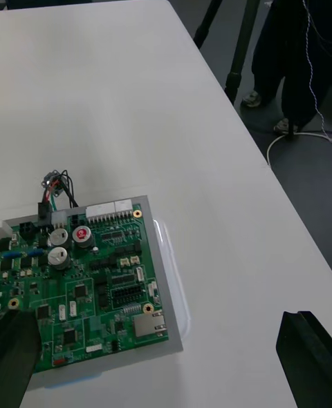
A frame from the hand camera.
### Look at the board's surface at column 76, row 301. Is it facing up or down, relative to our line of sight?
Up.

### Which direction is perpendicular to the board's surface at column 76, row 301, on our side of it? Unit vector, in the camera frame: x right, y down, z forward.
x=0.01, y=-0.52, z=-0.85

